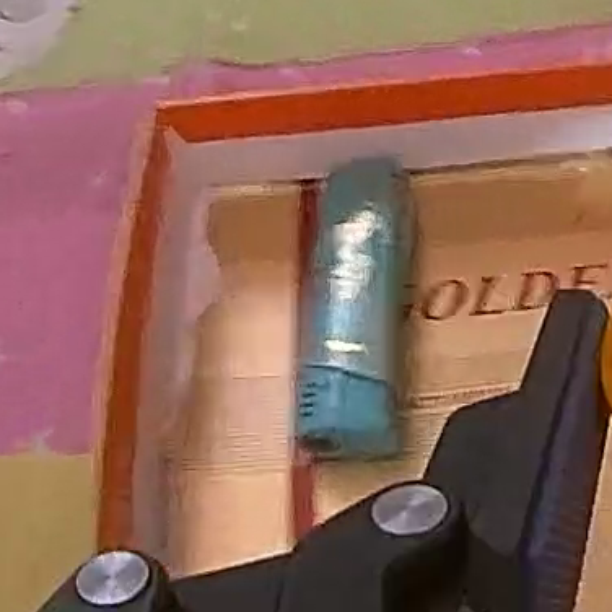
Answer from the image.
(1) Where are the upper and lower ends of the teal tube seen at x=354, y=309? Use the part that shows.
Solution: x=368, y=156 and x=347, y=462
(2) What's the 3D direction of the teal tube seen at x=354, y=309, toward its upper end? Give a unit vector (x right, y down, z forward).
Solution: [0.10, -0.78, 0.62]
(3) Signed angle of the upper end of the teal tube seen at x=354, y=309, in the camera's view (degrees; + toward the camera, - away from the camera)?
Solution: -40
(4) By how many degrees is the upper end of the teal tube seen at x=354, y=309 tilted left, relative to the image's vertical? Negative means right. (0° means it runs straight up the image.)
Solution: -4
